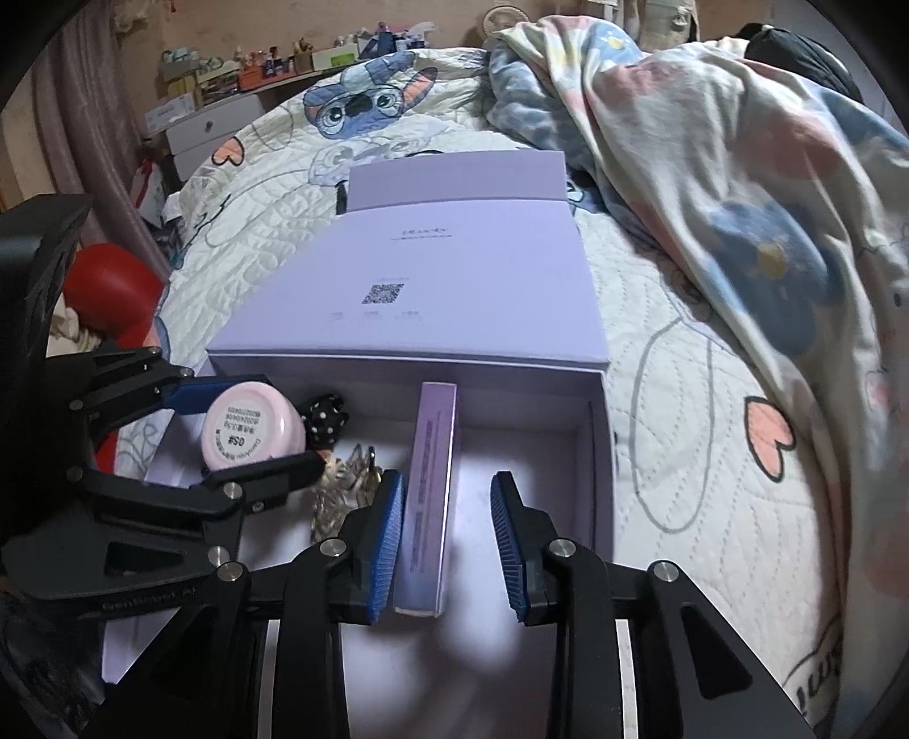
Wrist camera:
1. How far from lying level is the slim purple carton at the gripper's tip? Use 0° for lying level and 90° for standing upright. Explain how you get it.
Ends: lower (417, 615); upper (440, 382)
Axis, upper to lower (right, down, forward): x=-0.07, y=0.81, z=-0.58
Up: x=-0.10, y=-0.60, z=-0.79
Result: 1 degree
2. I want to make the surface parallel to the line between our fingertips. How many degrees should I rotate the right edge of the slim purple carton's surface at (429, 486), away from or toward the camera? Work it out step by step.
Normal (right, down, forward): x=-0.02, y=-0.59, z=-0.81
Line between the fingertips: x=1.00, y=0.00, z=0.02
Result: turn it away from the camera by 2 degrees
